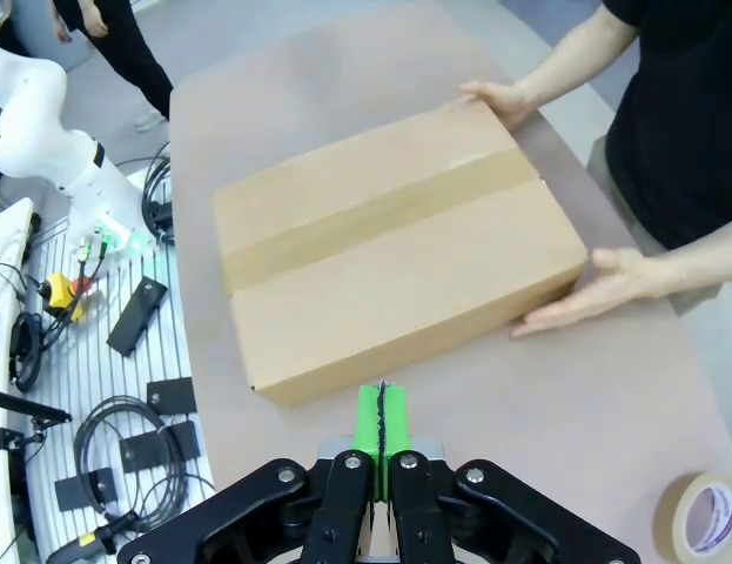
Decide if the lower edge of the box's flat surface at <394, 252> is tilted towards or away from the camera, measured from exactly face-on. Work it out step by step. Normal (right, down, forward): [-0.14, -0.43, -0.89]
Result: Towards the camera
